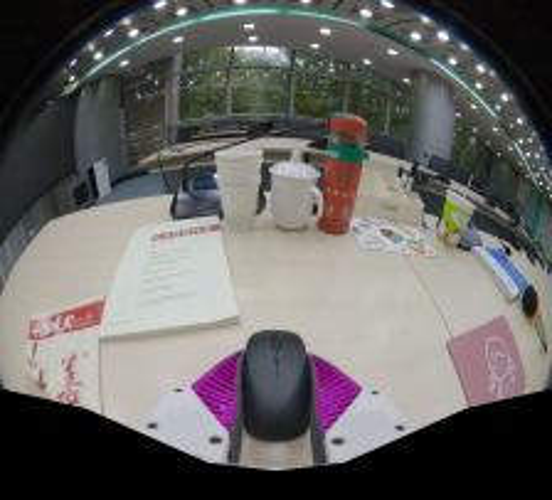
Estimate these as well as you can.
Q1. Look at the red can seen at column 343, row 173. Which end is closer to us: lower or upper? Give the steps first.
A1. Ends: lower column 332, row 233; upper column 349, row 114
Axis, upper to lower (right, down, forward): x=-0.05, y=0.86, z=0.51
Result: The upper end.

